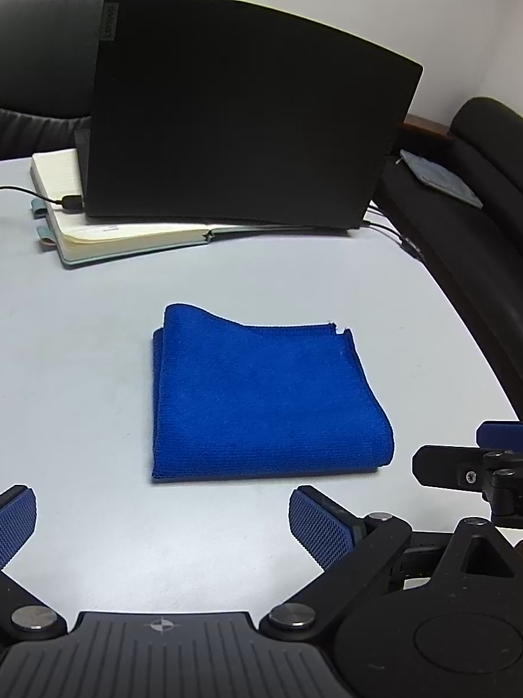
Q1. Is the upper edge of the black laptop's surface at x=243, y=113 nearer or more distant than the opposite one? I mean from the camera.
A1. nearer

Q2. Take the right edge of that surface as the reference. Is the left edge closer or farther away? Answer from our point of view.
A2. closer

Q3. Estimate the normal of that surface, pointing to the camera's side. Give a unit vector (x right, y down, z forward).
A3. x=0.35, y=0.75, z=-0.56

